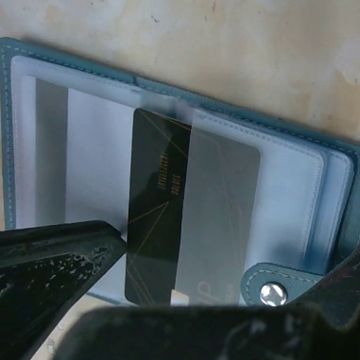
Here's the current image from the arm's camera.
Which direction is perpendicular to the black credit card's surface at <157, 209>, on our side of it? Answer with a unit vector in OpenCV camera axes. x=-0.63, y=0.23, z=-0.74
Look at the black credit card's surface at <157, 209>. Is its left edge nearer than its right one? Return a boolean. false
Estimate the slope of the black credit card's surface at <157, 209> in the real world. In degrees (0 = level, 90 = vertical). 2 degrees
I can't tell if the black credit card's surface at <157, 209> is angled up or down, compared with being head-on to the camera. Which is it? down
